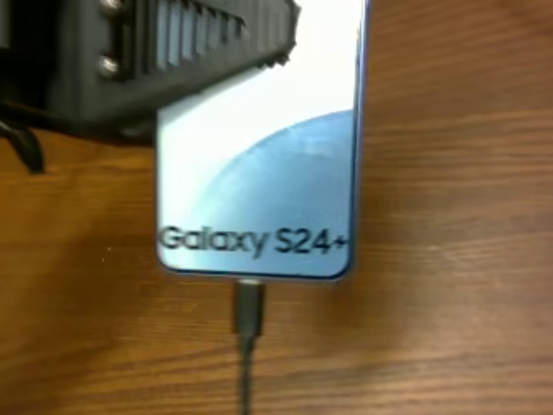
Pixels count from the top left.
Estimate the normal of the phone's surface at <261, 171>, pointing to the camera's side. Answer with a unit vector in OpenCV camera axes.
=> x=-0.21, y=0.04, z=-0.98
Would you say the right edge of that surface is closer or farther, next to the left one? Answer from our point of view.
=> closer
